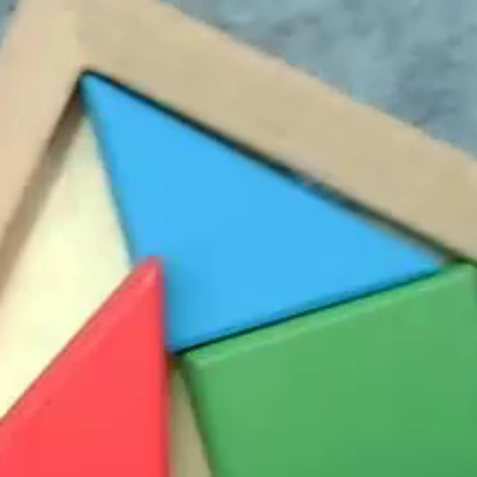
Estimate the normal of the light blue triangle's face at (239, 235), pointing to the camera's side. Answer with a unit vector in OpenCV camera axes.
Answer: [0.21, 0.03, -0.98]
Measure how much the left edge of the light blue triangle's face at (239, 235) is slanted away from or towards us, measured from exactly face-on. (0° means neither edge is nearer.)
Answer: 12 degrees towards
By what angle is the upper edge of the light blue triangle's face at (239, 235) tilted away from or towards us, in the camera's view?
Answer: 2 degrees towards
